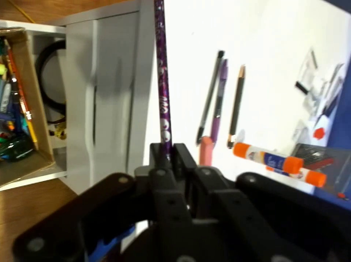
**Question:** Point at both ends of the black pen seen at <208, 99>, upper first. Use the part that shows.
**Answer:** <221, 50> and <197, 145>

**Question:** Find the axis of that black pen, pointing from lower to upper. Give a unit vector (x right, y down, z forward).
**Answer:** x=0.23, y=-0.97, z=-0.09

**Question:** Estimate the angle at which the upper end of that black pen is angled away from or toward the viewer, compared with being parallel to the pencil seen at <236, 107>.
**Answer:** 10° away from the viewer

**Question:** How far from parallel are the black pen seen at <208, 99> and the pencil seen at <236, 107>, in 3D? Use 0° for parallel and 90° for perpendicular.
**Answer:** 12°

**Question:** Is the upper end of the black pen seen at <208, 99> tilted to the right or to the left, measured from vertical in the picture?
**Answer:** To the right

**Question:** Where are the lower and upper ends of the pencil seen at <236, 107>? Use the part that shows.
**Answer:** <229, 148> and <243, 64>

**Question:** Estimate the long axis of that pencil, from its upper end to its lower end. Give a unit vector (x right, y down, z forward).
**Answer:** x=-0.10, y=0.96, z=0.26

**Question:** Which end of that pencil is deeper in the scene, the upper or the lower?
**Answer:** The lower end

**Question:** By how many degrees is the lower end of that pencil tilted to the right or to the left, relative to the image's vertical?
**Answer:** 10° to the left

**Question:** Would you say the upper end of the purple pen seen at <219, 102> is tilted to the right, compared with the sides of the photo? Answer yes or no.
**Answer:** Yes

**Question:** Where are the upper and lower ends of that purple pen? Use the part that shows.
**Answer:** <225, 59> and <213, 143>

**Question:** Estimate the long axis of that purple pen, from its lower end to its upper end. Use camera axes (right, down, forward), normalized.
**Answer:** x=0.11, y=-0.97, z=-0.22

